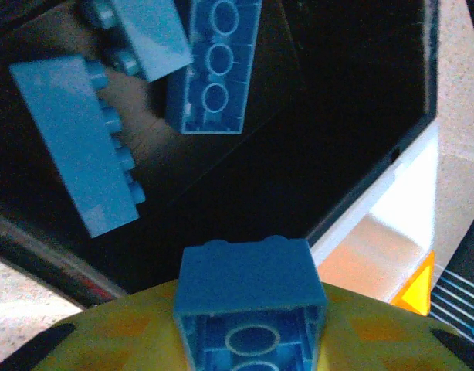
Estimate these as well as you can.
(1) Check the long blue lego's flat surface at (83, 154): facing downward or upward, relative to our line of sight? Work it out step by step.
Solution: Normal (right, down, forward): [0.56, 0.40, -0.73]
Result: Downward.
